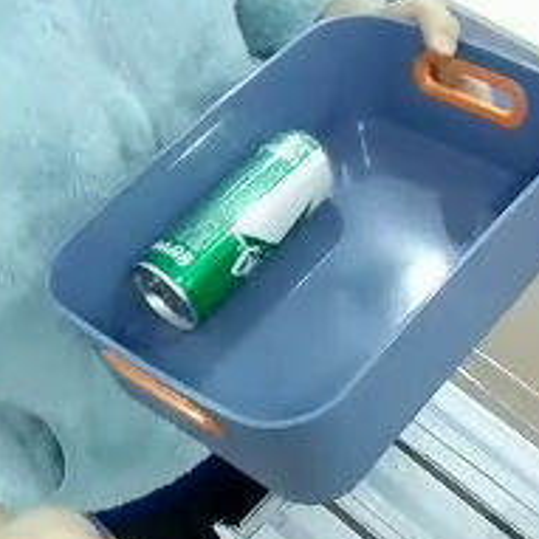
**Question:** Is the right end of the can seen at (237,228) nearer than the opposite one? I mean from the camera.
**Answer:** no

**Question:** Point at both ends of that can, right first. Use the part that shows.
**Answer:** (322,148) and (154,309)

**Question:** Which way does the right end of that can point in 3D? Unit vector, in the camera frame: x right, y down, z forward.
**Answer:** [0.66, -0.66, 0.36]

